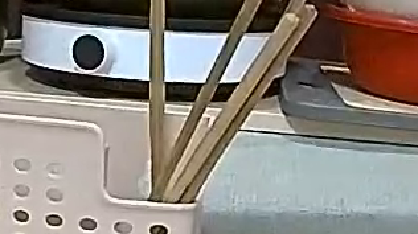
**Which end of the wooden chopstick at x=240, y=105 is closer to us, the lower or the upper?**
The upper end

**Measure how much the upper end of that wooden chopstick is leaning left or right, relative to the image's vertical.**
35 degrees right

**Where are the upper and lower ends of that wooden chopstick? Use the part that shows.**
x=308, y=6 and x=171, y=203

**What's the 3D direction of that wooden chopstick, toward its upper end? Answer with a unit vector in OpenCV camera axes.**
x=0.45, y=-0.67, z=-0.59

